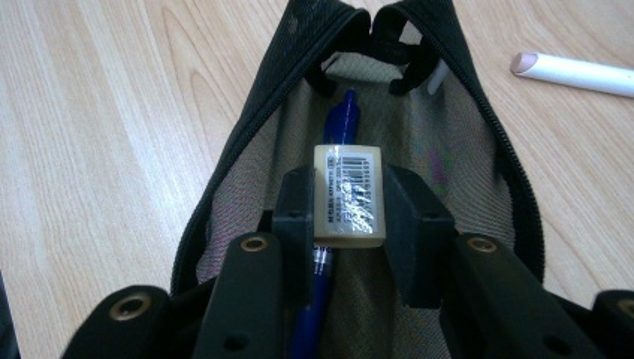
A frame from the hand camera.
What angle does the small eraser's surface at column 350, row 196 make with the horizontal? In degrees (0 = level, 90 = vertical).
4°.
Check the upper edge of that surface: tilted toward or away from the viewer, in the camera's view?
Away.
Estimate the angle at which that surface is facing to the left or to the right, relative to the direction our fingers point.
Left by 1°.
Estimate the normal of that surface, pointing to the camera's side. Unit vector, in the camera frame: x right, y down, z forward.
[-0.01, -0.32, -0.95]
